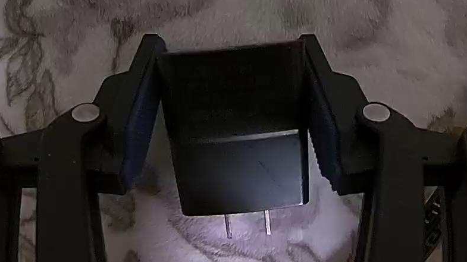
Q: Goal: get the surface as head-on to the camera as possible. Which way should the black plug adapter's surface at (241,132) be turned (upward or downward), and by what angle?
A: Turn it 21° upward.
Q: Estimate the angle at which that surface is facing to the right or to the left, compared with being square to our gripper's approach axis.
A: 3° to the left.
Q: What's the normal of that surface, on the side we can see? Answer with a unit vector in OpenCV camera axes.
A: [-0.01, 0.35, -0.94]
